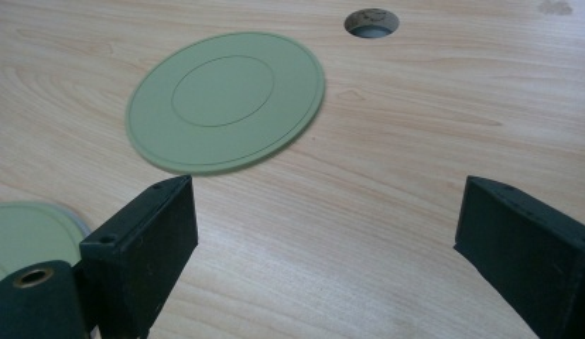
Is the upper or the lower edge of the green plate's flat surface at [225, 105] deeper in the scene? Upper.
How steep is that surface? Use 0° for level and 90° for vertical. 1 deg.
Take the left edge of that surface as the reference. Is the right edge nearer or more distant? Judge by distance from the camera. Nearer.
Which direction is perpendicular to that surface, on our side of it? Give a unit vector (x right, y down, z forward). x=-0.13, y=-0.57, z=-0.81
